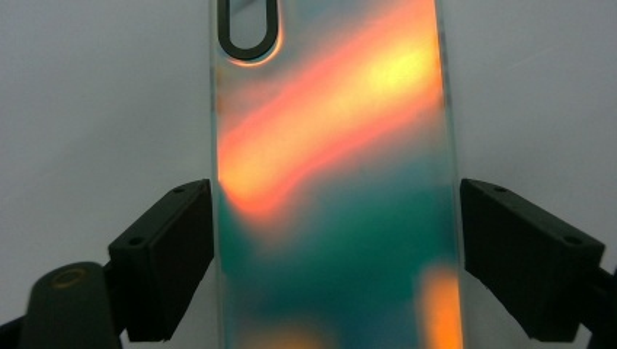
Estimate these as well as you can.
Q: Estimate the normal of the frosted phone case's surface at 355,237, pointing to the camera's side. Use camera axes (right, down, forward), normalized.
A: x=-0.03, y=-0.03, z=-1.00
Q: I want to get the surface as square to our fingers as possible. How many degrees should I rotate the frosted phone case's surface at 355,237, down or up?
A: Turn it 19° down
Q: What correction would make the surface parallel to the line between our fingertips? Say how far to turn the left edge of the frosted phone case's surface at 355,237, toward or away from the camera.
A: Turn it 2° toward the camera
